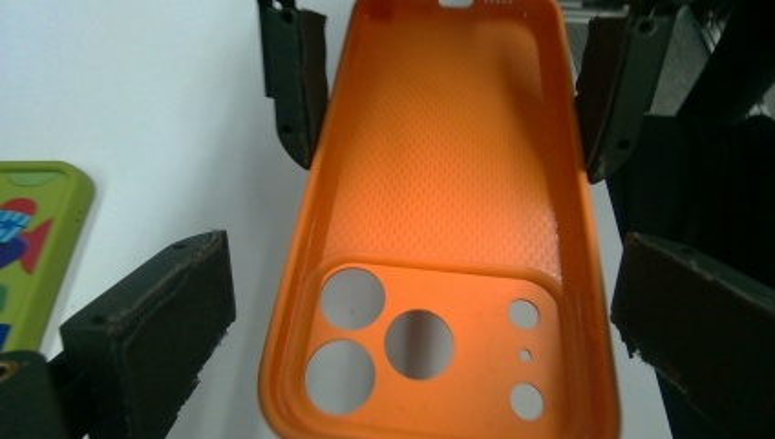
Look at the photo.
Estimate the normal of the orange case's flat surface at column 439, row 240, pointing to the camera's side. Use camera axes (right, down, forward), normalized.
x=-0.04, y=-0.45, z=-0.89
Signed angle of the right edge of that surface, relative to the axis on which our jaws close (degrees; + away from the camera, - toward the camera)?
-2
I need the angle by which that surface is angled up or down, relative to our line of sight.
up by 24 degrees
